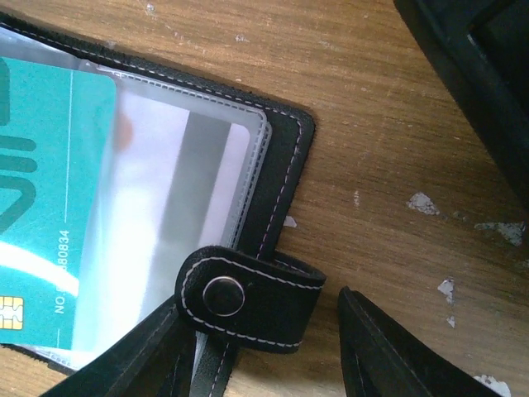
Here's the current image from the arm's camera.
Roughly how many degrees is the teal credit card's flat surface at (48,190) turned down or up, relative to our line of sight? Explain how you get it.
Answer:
Normal (right, down, forward): [-0.03, 0.10, -0.99]
Result: 6° down
